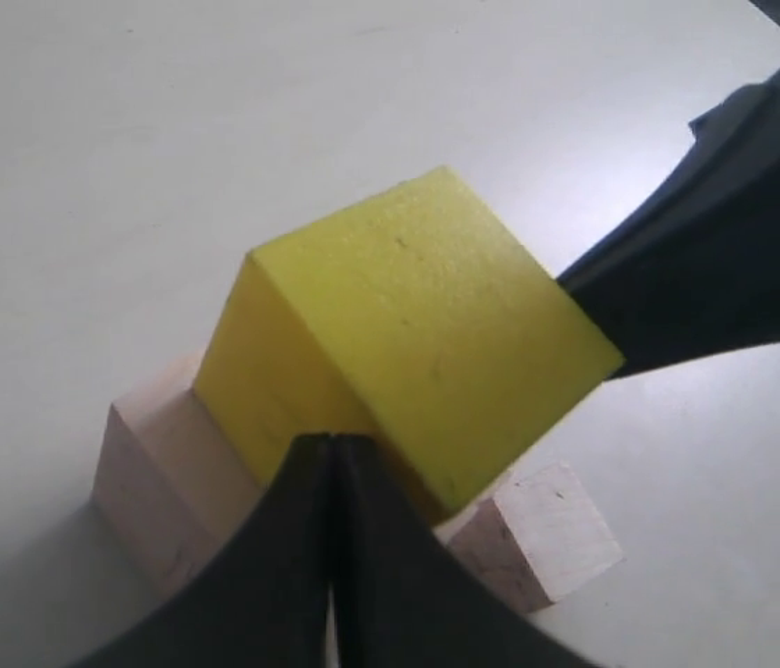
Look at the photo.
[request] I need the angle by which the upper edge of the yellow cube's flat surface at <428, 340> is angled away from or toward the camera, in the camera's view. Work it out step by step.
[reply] Normal (right, down, forward): [0.33, -0.45, -0.83]
Result: 29 degrees away
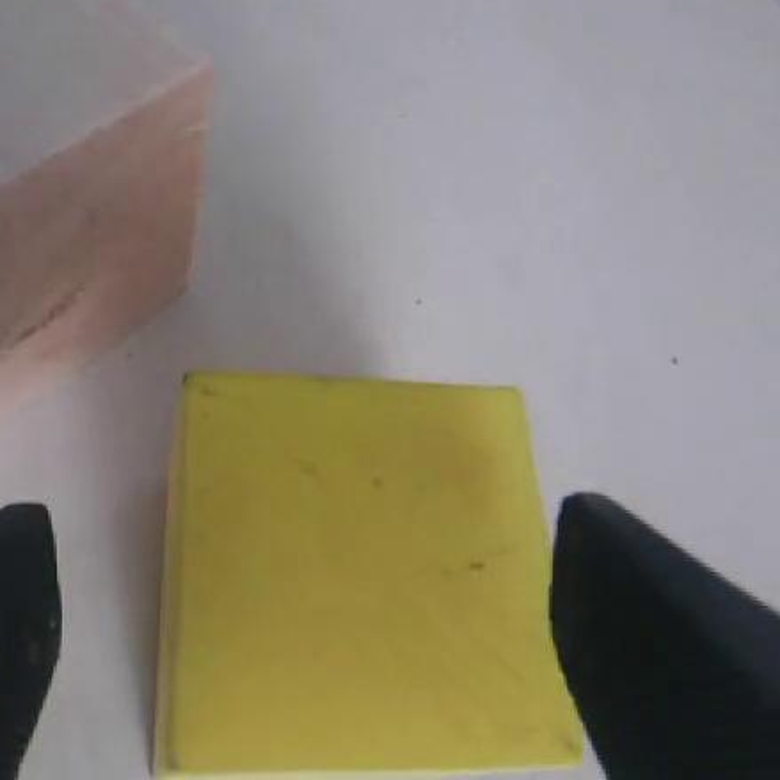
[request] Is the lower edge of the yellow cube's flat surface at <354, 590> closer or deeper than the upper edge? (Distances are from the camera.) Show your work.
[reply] Normal (right, down, forward): [0.24, -0.41, -0.88]
Result: Closer
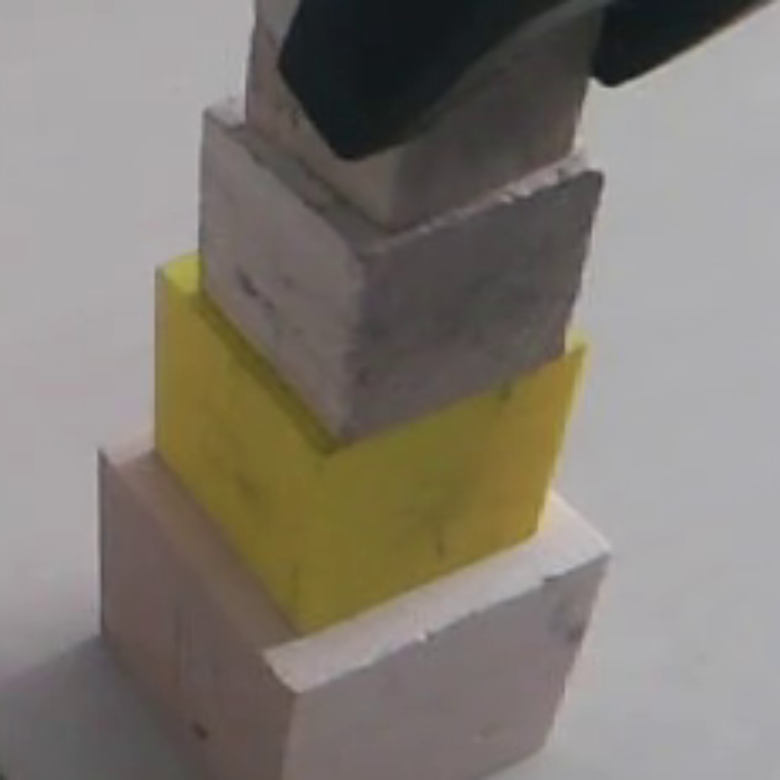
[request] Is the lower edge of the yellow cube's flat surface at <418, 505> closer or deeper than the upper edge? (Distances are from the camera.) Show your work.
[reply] Normal (right, down, forward): [0.56, 0.64, -0.52]
Result: Deeper
